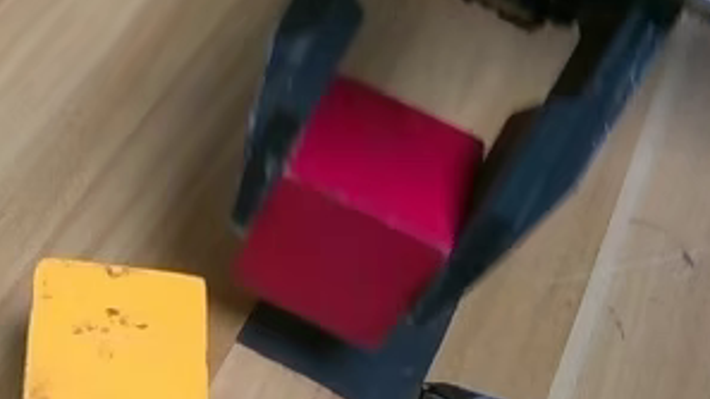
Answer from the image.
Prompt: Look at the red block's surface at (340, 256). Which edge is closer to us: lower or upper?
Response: Upper

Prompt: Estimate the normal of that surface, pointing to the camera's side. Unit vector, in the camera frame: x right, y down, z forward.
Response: (-0.28, 0.61, -0.74)

